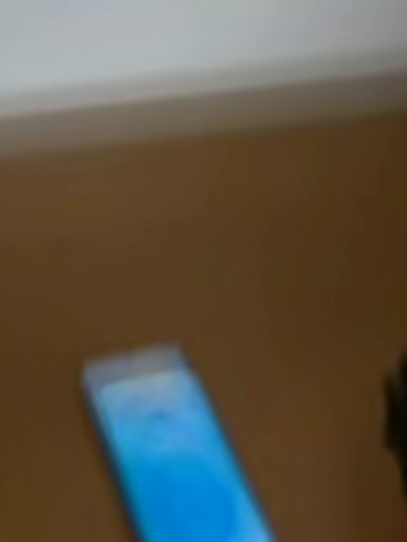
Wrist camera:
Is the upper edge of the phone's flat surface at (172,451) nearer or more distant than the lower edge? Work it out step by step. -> Normal (right, down, forward): (0.26, -0.60, -0.75)
Result: More distant
